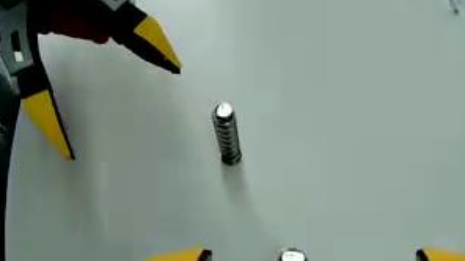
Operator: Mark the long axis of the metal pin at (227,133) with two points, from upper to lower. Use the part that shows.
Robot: (221,102) and (233,164)
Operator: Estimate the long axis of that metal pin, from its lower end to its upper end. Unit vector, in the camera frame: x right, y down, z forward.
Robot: (-0.11, -0.64, -0.76)
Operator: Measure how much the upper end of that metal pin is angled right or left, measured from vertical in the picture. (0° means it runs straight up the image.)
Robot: left by 11 degrees
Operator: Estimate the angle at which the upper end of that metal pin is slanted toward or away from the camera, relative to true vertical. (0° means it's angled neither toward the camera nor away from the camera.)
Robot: away by 5 degrees
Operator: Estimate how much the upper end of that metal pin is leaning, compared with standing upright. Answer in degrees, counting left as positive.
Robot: 1
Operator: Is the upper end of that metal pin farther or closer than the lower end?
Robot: closer
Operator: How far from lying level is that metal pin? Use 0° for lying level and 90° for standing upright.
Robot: 85 degrees
